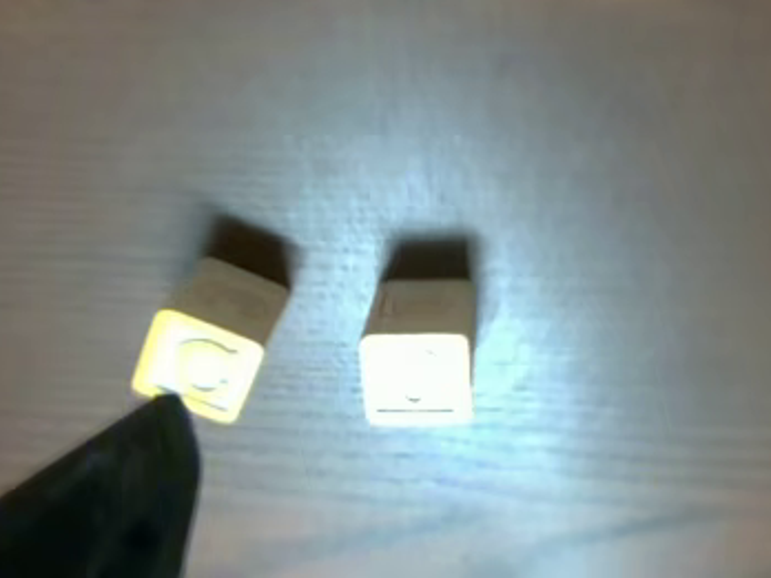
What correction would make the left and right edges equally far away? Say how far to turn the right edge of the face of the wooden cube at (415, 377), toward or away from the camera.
Turn it 7° away from the camera
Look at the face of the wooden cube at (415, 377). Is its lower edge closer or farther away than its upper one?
Farther away
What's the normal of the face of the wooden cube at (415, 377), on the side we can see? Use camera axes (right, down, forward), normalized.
[-0.14, 0.49, -0.86]
